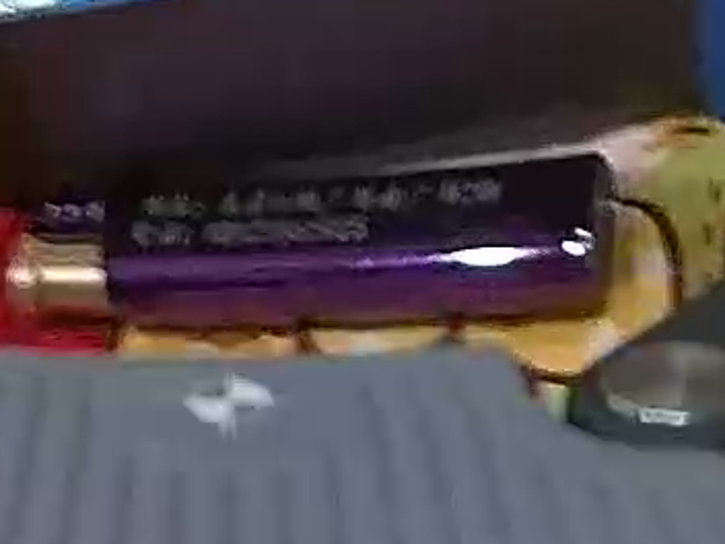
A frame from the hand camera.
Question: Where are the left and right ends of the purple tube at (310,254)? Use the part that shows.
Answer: (6,266) and (613,224)

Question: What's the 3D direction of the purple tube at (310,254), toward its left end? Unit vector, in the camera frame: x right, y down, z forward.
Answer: (-0.94, 0.07, 0.33)

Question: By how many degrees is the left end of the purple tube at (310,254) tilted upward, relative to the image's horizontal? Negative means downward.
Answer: -4

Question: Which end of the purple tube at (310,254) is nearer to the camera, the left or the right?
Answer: the right end

